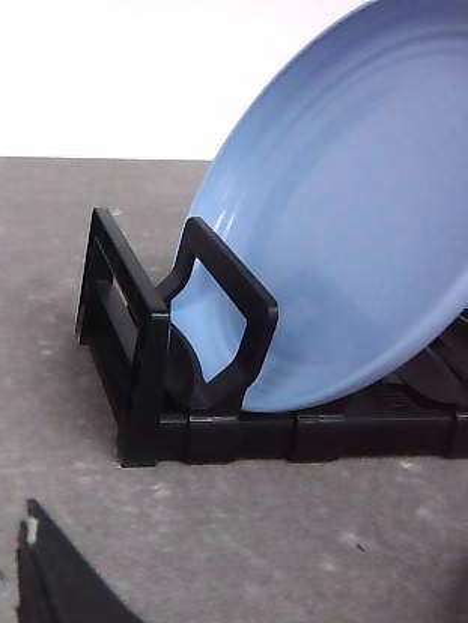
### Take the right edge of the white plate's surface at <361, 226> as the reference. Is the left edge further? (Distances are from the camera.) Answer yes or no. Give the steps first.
Normal (right, down, forward): [-0.78, -0.34, -0.53]
Result: Yes

